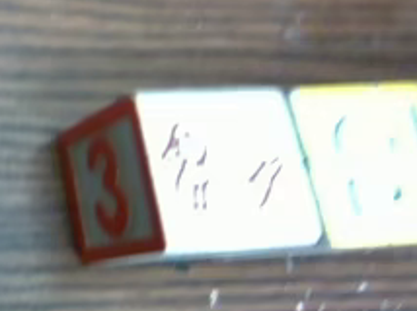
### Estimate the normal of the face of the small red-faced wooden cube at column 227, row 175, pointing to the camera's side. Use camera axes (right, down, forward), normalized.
[0.59, -0.22, -0.77]

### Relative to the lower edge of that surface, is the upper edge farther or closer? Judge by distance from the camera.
farther

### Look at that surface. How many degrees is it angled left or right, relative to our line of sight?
39° right

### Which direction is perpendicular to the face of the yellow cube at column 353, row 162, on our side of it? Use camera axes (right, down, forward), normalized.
[0.61, -0.24, -0.76]

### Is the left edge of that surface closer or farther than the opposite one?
closer

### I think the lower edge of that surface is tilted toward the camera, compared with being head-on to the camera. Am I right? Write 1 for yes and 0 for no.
1

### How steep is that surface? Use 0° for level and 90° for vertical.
1°

